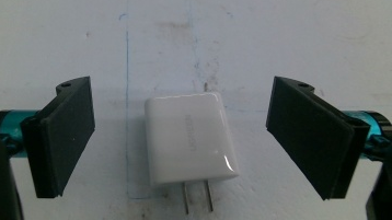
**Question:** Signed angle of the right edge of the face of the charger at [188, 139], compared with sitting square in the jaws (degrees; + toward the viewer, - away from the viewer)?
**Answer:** -1

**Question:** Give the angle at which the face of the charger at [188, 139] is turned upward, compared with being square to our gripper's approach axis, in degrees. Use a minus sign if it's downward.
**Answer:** 44

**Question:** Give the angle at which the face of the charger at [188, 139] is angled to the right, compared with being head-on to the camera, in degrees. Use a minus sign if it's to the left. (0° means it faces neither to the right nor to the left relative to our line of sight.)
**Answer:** 8

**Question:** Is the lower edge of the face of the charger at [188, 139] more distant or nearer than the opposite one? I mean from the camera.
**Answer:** nearer

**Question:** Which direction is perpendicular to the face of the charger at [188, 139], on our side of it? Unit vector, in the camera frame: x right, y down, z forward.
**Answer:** (0.16, -0.37, -0.92)

